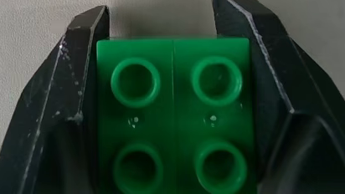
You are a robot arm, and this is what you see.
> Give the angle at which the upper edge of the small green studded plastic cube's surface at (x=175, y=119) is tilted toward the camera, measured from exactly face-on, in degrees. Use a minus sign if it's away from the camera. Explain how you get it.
Normal (right, down, forward): [0.09, 0.10, -0.99]
Result: 10
